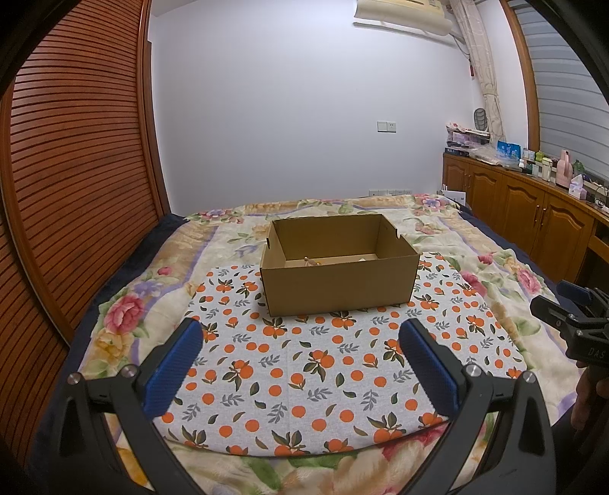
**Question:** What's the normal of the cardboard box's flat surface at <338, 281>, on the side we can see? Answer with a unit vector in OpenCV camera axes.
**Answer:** [0.05, 0.50, -0.87]

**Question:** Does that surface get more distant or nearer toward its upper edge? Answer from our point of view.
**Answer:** nearer

